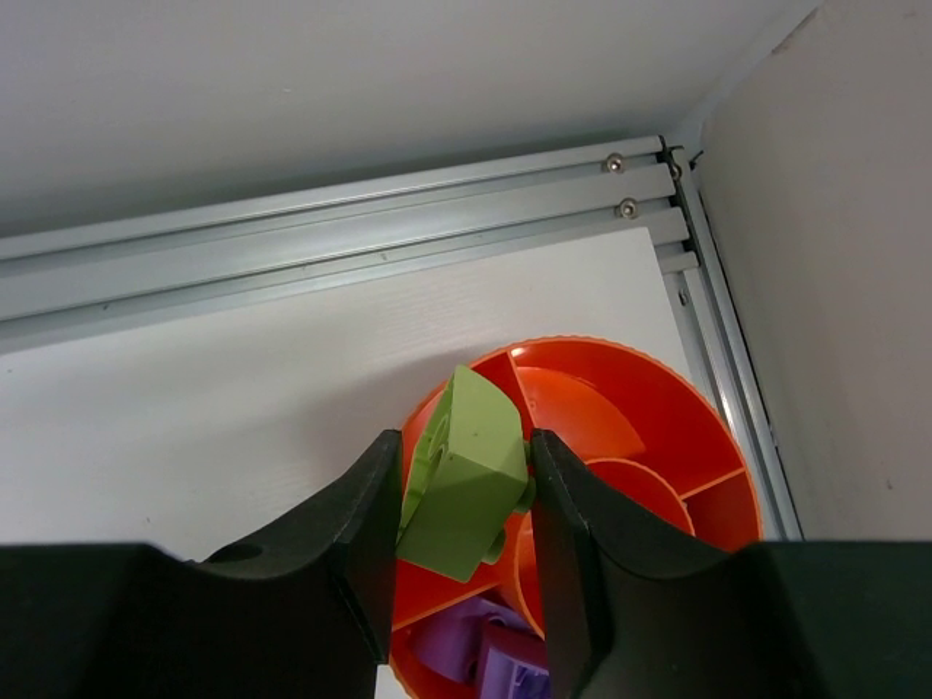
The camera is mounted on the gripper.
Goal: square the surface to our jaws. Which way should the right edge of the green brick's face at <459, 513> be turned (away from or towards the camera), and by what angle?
0°
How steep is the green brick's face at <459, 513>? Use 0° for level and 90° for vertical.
32°
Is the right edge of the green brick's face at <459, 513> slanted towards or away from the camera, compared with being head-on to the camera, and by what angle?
Towards by 1°
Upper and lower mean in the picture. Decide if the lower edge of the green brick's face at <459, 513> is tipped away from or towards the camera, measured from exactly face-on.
Away
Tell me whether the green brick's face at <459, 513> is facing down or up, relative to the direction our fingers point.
Up
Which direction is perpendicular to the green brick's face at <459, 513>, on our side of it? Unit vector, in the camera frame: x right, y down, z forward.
x=-0.01, y=0.34, z=-0.94
